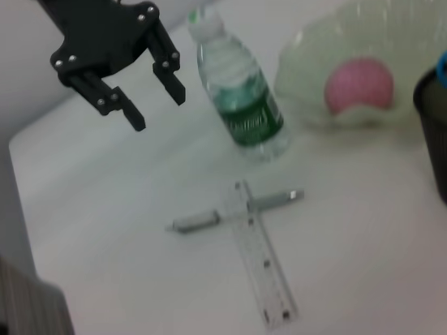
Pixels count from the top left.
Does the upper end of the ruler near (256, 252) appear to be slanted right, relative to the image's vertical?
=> no
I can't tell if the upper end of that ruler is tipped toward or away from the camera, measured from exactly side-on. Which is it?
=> away
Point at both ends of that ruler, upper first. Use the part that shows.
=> (231, 184) and (284, 325)
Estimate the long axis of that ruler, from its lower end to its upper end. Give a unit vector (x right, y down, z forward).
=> x=-0.21, y=-0.59, z=0.78
